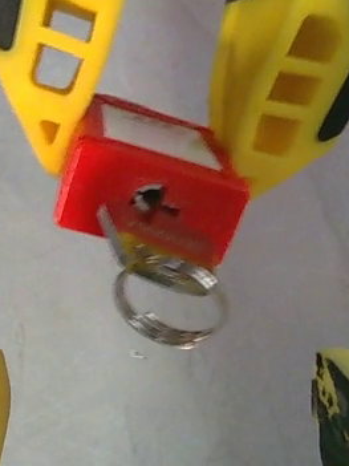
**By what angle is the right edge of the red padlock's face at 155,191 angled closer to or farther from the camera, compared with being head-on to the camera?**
Farther by 7°

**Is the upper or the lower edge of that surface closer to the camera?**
Upper

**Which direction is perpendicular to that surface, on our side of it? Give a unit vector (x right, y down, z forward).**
(0.14, 0.47, -0.87)

